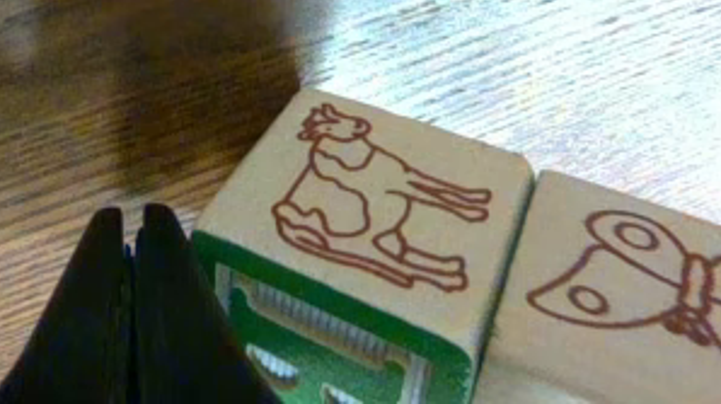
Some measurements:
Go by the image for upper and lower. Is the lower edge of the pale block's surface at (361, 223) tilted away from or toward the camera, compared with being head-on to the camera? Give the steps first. Normal (right, down, forward): (0.18, -0.70, -0.69)
Result: toward
